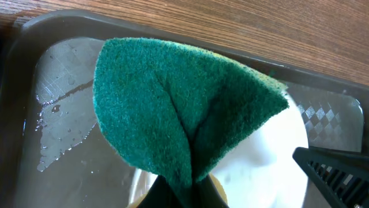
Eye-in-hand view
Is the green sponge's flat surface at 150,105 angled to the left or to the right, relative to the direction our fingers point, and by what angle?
4° left
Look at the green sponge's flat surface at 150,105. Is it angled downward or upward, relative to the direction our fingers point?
Up
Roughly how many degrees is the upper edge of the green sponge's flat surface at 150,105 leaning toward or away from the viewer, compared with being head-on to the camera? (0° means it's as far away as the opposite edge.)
4° toward
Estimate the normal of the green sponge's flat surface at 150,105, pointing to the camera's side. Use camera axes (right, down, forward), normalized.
x=-0.07, y=0.06, z=-1.00
